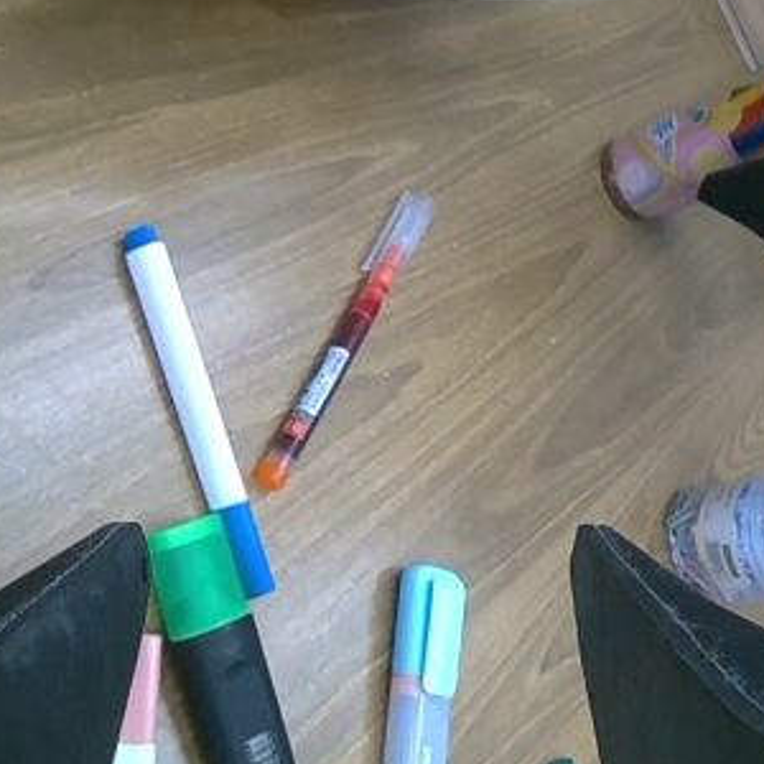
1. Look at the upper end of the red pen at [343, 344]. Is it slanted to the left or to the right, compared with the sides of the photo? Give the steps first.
Ends: upper [423, 194]; lower [263, 492]
Result: Right
